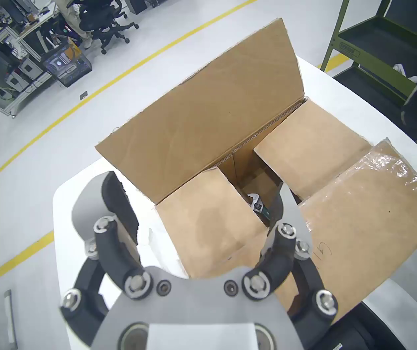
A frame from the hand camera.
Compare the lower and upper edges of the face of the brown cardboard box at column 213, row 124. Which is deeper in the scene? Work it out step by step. Normal (right, down, forward): x=0.33, y=0.52, z=-0.79
Result: The lower edge
